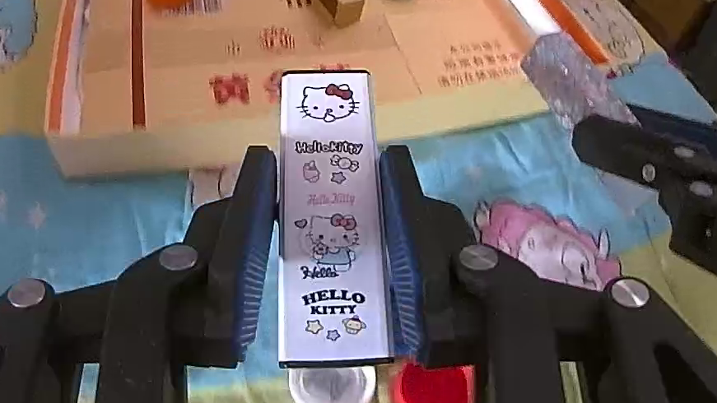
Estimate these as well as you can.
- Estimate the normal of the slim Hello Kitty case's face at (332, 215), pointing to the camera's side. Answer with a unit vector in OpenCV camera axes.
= x=0.16, y=-0.28, z=-0.94
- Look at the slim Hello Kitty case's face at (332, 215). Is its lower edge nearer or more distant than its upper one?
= Nearer.
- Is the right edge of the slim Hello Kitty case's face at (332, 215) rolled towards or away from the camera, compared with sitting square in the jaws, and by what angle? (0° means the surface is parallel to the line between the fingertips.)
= 6 degrees away.
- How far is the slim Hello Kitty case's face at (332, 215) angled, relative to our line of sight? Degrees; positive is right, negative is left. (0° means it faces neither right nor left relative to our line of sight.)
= 7
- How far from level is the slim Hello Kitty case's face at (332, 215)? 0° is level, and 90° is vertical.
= 13 degrees.
